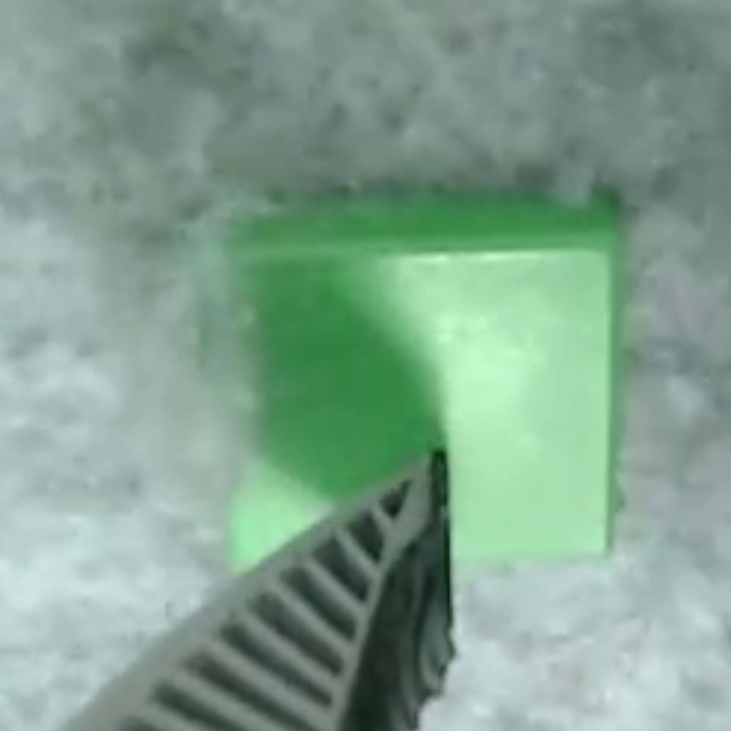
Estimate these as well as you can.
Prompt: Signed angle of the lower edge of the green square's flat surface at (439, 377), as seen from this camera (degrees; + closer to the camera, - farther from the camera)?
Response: -37

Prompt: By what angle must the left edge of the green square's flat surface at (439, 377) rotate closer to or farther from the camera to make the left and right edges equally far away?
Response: Turn it 1 deg closer to the camera.

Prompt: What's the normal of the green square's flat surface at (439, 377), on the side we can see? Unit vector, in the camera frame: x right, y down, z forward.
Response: x=-0.06, y=0.59, z=-0.80

